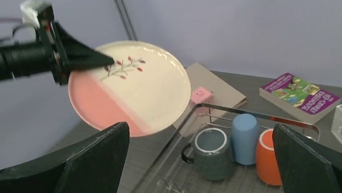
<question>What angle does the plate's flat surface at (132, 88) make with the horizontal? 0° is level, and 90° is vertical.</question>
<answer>29 degrees.</answer>
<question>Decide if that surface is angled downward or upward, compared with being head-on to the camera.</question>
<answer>Up.</answer>
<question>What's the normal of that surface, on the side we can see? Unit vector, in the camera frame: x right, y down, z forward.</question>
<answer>[0.15, -0.56, -0.81]</answer>
